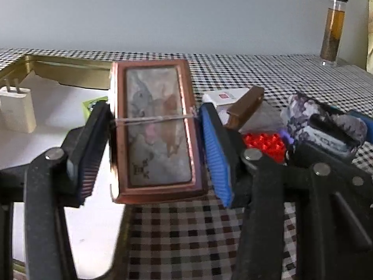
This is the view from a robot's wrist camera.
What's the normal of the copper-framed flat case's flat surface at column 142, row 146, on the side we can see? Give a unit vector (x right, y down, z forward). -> x=0.23, y=-0.20, z=-0.95
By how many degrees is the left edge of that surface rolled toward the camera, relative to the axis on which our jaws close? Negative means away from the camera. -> 5
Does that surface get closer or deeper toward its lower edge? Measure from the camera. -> closer
